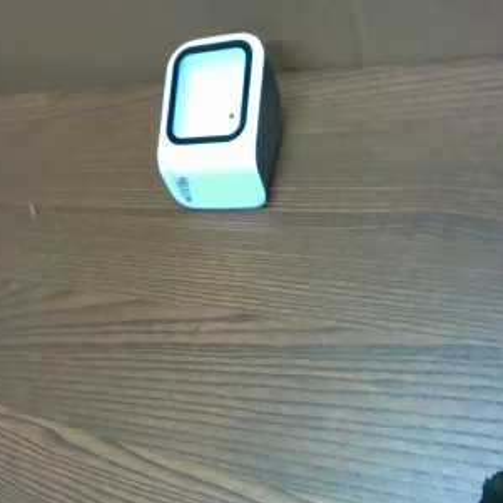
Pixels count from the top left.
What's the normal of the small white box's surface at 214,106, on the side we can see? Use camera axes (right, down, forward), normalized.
x=-0.36, y=-0.20, z=-0.91
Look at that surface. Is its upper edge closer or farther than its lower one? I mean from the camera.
Farther.
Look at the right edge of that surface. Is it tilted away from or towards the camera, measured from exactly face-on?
Towards.
